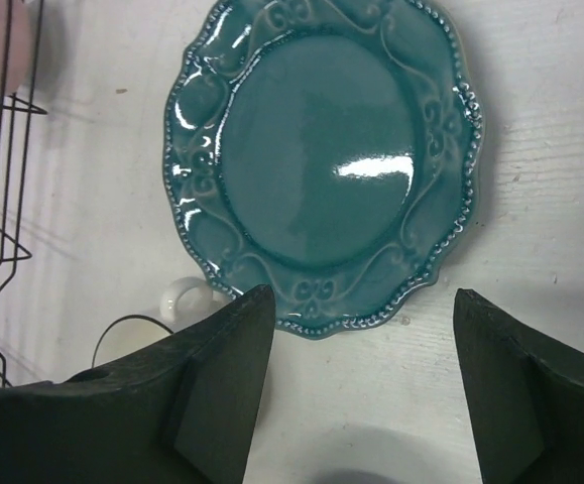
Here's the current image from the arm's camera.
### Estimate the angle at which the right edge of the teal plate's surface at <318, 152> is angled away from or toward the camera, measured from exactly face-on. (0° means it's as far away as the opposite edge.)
toward by 32°

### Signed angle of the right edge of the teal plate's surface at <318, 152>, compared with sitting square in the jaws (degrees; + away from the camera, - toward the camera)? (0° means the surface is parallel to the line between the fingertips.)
-25

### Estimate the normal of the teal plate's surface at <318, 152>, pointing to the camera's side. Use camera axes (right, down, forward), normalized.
(-0.58, 0.09, -0.81)

